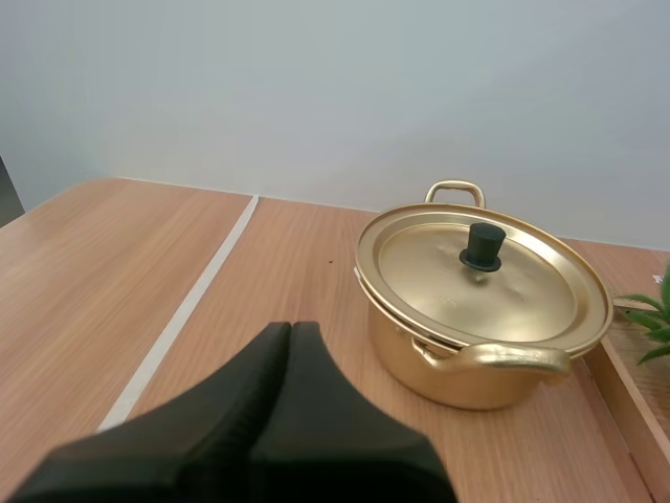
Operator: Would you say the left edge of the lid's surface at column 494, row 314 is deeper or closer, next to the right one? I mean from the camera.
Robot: closer
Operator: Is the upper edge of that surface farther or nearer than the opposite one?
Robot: farther
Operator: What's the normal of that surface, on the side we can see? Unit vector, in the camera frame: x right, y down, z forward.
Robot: [0.08, -0.83, -0.54]
